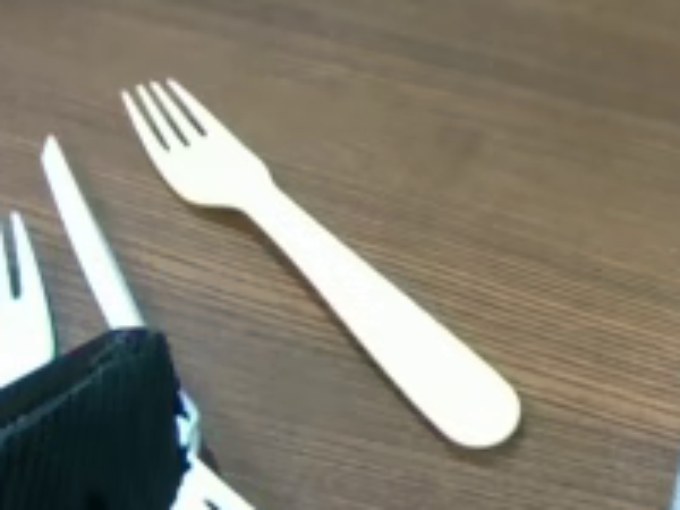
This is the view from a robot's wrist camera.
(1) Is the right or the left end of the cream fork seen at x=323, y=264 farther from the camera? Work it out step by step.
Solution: Ends: right x=512, y=432; left x=129, y=88
Axis, left to right (right, down, forward): x=0.63, y=0.57, z=-0.53
Result: left
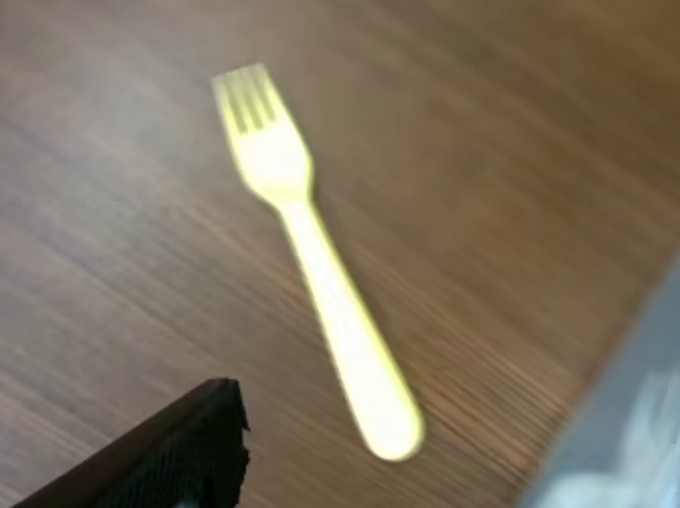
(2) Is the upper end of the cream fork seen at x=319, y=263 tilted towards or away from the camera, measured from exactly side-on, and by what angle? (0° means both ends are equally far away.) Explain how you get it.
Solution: Ends: upper x=234, y=70; lower x=405, y=458
Axis, lower to upper (right, down, forward): x=-0.41, y=-0.91, z=0.11
Result: 7° away
